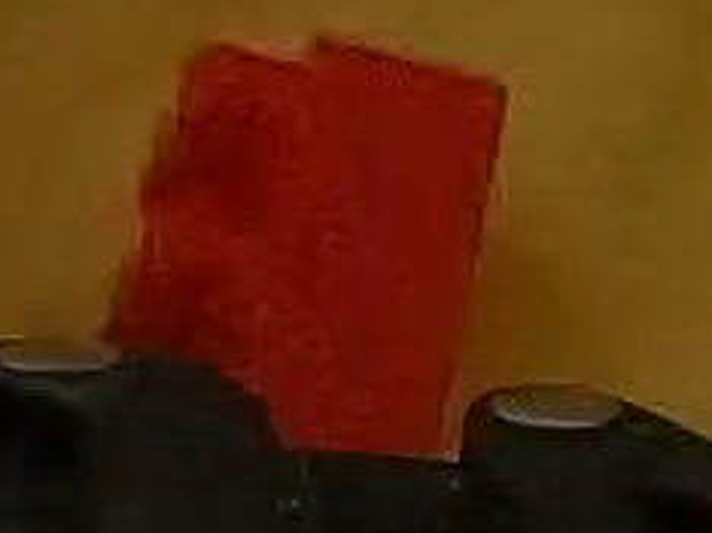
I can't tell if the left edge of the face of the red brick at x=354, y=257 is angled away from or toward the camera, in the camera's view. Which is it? toward
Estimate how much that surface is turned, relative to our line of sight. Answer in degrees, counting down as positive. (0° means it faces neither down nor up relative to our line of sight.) -16
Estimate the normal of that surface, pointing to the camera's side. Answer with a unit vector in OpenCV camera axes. [0.29, -0.26, -0.92]
